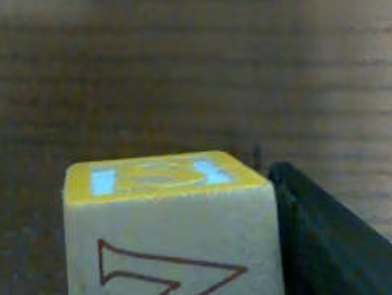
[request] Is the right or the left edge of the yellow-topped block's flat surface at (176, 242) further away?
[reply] the right edge
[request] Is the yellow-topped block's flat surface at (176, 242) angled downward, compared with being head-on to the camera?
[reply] yes
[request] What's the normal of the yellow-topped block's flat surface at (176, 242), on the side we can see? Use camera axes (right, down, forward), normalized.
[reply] (0.19, 0.14, -0.97)
